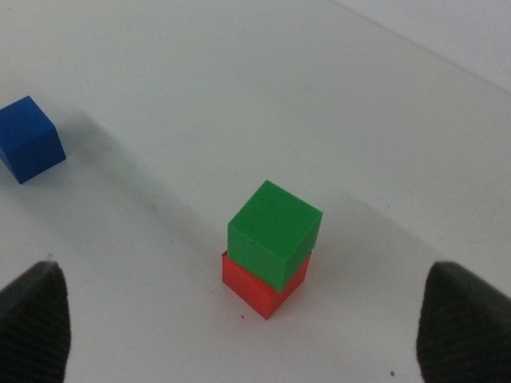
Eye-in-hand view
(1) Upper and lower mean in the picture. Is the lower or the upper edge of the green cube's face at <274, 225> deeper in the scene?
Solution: the upper edge
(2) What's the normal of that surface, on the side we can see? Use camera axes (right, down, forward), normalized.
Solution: x=0.08, y=-0.52, z=-0.85
